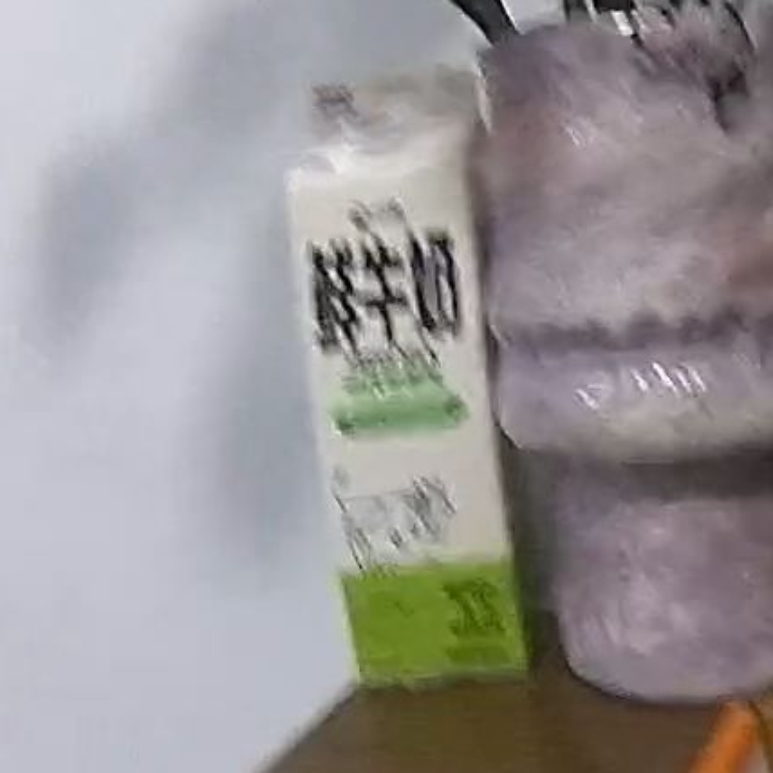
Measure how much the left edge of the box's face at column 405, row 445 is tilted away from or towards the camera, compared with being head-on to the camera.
away by 14 degrees
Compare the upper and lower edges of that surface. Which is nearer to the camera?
upper
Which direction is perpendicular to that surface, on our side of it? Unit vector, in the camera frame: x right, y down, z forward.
(-0.25, 0.18, -0.95)
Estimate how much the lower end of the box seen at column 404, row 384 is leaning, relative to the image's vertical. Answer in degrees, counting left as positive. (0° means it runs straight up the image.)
-8
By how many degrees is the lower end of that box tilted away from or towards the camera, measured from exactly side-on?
away by 8 degrees
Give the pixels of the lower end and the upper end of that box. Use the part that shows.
column 457, row 685 and column 373, row 81
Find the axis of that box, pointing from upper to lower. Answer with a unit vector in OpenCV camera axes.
(0.16, 0.98, 0.13)
